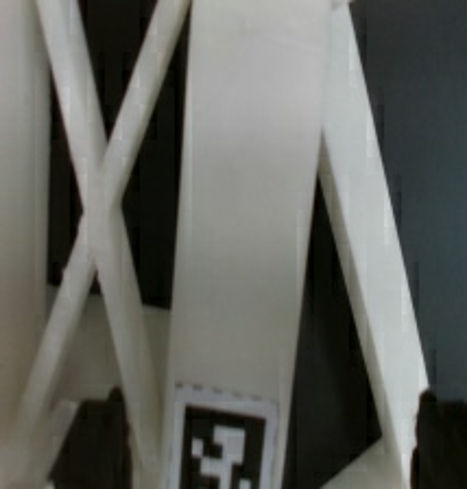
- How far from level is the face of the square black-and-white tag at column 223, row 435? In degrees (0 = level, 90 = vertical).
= 1°
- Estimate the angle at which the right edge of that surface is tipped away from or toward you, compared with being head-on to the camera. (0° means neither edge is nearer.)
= 0°
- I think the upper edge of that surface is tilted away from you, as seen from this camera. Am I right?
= nope
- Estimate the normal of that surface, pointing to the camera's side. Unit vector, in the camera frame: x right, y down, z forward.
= [0.03, 0.22, -0.98]
